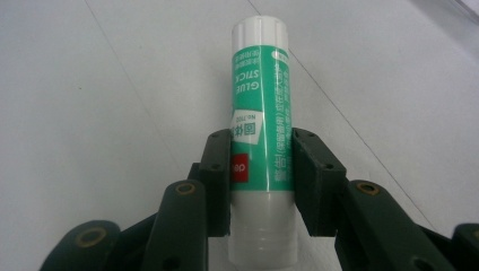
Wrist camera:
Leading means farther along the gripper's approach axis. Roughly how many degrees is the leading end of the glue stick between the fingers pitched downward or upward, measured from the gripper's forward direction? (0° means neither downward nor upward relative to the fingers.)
Upward by 61 degrees.
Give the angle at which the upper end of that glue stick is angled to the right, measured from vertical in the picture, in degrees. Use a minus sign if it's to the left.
-1
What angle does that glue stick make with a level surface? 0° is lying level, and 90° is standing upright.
4 degrees.
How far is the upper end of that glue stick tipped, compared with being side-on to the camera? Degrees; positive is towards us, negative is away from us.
-13
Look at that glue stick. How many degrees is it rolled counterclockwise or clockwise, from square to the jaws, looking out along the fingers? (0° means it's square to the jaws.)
0 degrees.
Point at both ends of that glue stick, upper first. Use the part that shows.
(260, 16) and (263, 269)
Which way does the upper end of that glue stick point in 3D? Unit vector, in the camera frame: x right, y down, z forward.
[0.00, -0.98, 0.20]
